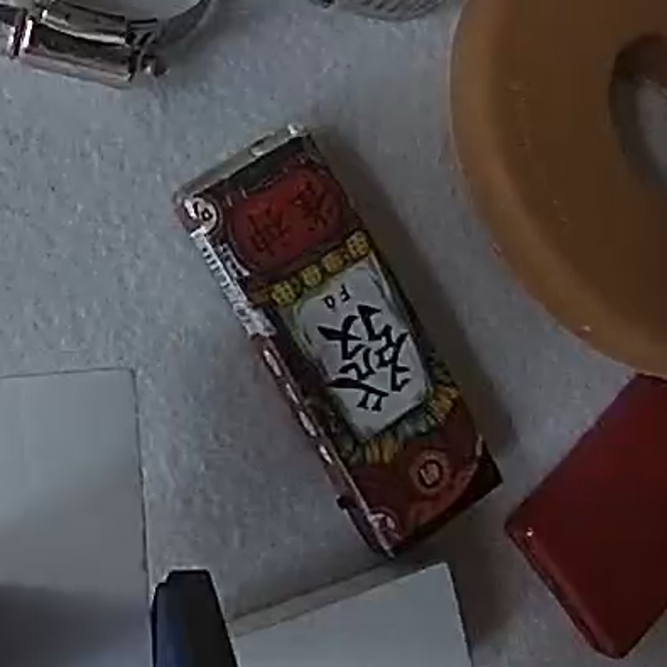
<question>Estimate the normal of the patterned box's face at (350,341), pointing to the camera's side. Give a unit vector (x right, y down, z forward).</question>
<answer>(0.32, -0.05, -0.95)</answer>
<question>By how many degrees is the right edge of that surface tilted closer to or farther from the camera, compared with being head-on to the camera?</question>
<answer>20 degrees farther</answer>
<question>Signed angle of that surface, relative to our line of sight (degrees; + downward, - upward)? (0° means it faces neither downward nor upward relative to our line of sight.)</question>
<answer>-3</answer>
